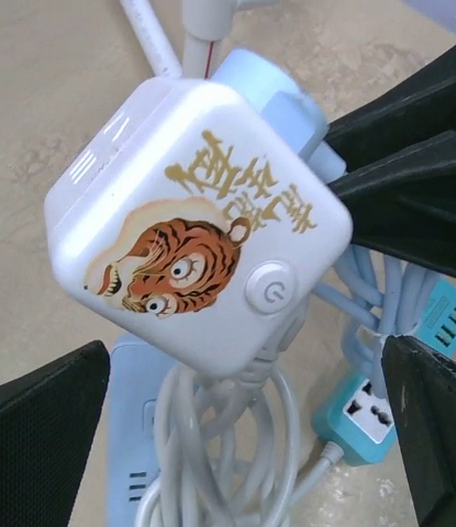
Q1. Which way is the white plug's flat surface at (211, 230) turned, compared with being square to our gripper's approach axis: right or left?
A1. Right

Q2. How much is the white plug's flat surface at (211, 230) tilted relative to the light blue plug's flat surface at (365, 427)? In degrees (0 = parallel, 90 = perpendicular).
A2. 37 degrees

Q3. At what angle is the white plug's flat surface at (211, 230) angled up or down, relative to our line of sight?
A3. Down by 15 degrees

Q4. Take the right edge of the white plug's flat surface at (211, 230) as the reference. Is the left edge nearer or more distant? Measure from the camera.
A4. Nearer

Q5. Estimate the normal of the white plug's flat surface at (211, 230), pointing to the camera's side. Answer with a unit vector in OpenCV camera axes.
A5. x=0.33, y=0.31, z=-0.89

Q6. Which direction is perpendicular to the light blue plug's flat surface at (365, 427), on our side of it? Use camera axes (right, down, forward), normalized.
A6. x=0.08, y=-0.25, z=-0.96

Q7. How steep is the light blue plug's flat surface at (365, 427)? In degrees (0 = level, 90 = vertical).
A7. 11 degrees

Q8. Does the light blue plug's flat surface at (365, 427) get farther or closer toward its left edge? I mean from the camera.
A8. Closer

